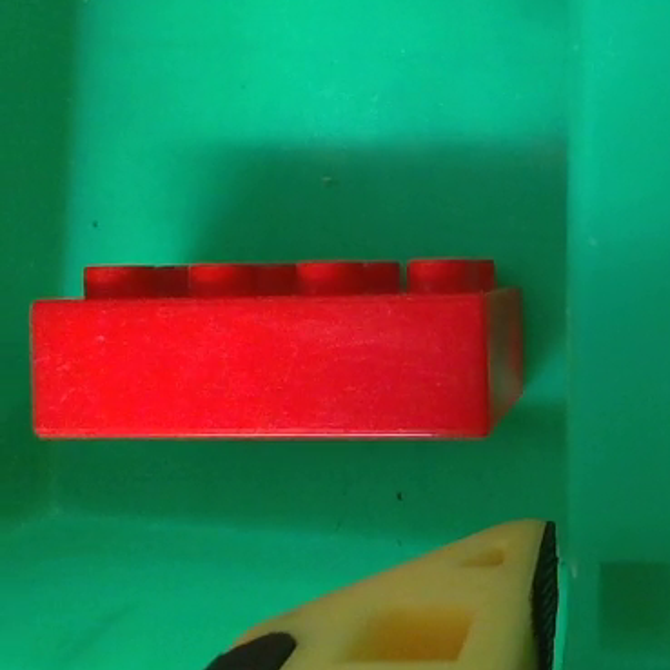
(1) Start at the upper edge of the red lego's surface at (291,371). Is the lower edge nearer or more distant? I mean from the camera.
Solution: More distant.
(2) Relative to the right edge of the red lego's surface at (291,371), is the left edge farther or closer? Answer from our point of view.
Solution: Farther.
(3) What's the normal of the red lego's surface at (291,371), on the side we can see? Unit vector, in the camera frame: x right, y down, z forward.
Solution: [-0.36, 0.09, -0.93]
